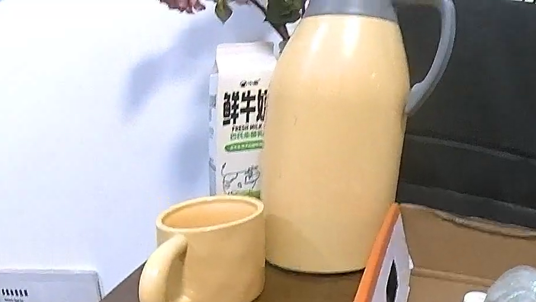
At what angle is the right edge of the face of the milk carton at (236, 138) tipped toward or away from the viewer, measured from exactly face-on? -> 1° away from the viewer.
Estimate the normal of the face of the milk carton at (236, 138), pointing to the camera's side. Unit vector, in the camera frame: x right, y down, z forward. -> [0.08, 0.15, -0.99]
